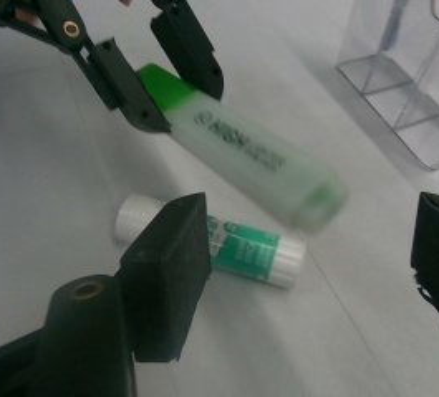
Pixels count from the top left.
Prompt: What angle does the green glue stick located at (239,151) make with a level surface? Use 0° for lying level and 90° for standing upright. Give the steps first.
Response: Ends: right (334,218); left (135,77)
Axis, left to right (right, down, forward): [0.64, 0.54, -0.56]
Up: [-0.01, -0.55, -0.84]
Result: 10°

